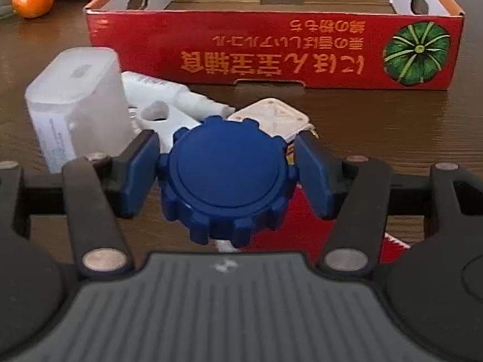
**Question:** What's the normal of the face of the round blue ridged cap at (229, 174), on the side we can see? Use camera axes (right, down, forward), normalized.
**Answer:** x=0.05, y=-0.49, z=-0.87

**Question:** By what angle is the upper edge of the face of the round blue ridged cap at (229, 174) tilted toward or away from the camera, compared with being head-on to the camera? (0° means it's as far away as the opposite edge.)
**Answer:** away from the camera by 30°

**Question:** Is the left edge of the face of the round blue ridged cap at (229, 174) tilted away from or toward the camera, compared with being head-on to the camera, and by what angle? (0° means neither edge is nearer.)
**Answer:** toward the camera by 2°

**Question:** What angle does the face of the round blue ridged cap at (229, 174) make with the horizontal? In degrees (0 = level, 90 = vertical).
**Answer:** 18°

